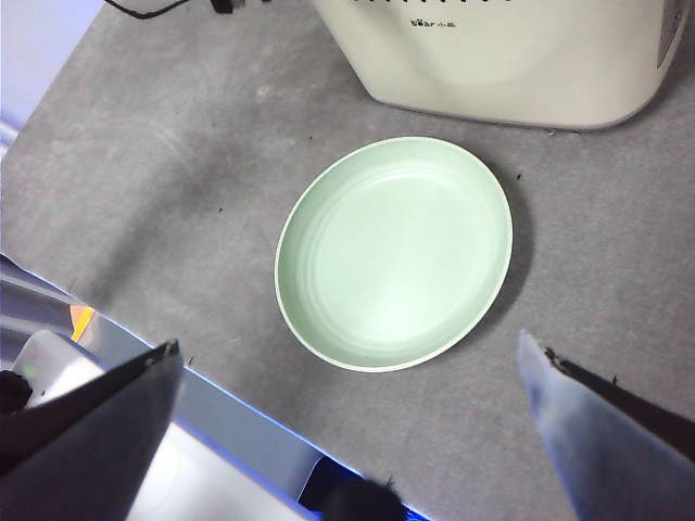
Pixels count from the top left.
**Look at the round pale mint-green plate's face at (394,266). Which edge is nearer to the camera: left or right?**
Right.

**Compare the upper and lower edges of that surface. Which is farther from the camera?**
Upper.

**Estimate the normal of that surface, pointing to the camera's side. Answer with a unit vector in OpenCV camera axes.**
[-0.40, -0.35, -0.85]

